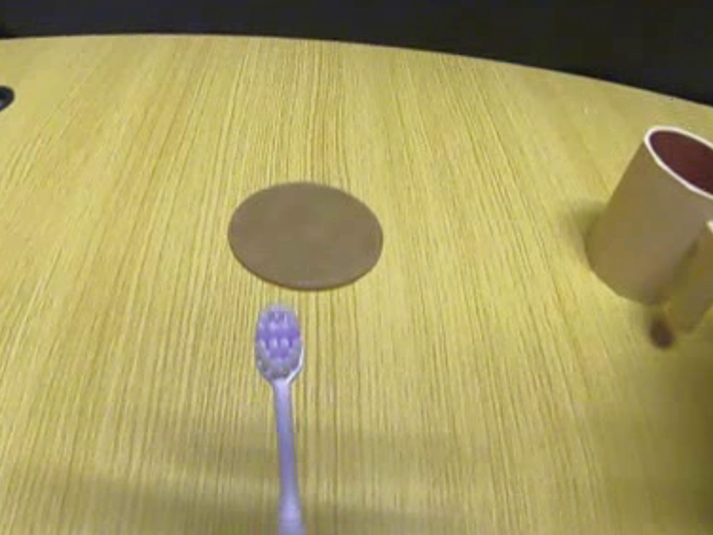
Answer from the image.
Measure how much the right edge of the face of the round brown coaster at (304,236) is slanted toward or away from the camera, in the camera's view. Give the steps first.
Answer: Normal (right, down, forward): x=0.14, y=-0.62, z=-0.77
Result: away from the camera by 5°
